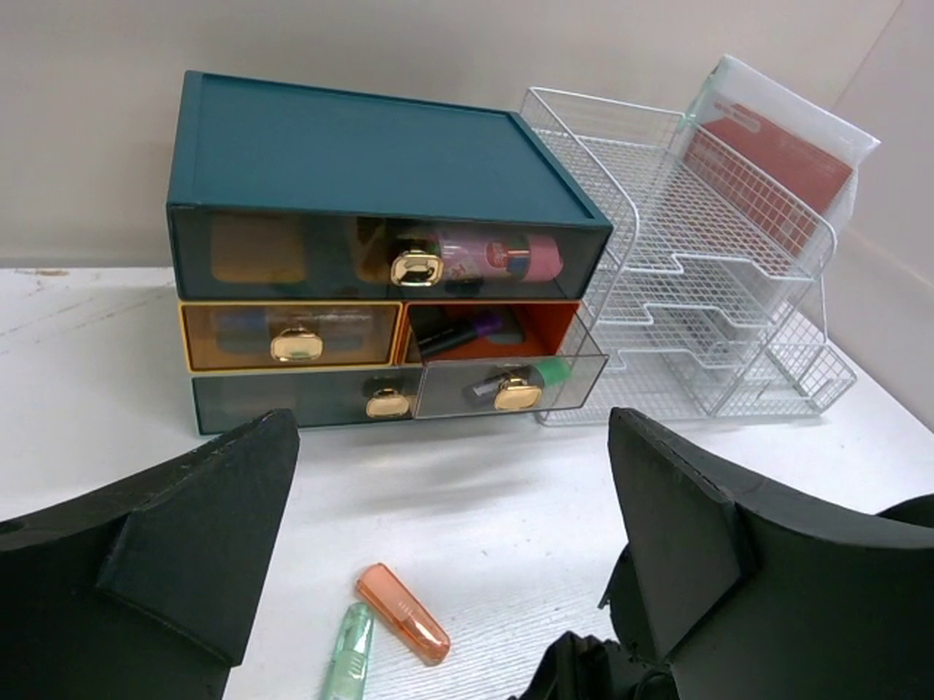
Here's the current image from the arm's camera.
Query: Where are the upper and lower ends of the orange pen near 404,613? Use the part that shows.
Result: 365,570 and 444,658
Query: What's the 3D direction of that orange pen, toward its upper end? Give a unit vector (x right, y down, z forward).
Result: (-0.72, -0.62, 0.33)
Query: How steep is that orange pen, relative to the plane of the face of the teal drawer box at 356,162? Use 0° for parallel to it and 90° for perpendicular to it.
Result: 4°
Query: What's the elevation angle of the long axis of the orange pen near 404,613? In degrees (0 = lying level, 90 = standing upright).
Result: 5°
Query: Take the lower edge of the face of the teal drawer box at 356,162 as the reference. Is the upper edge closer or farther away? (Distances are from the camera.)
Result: farther away
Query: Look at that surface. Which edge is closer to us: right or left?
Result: left
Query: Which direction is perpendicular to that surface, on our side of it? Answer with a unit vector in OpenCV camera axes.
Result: (0.22, -0.73, -0.65)
